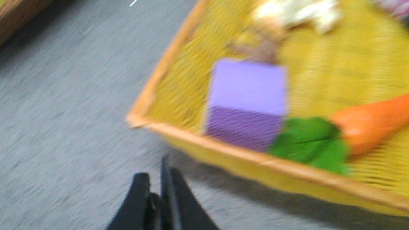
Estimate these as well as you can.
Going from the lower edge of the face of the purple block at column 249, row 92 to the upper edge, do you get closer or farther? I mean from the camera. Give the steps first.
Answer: Normal (right, down, forward): [0.10, -0.65, -0.75]
Result: farther
